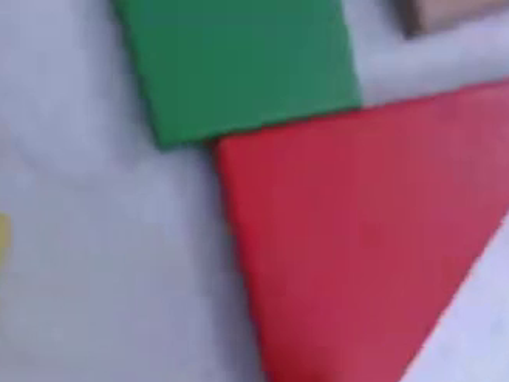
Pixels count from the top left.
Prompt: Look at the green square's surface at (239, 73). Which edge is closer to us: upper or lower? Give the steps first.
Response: Normal (right, down, forward): x=0.03, y=-0.08, z=-1.00
Result: the lower edge

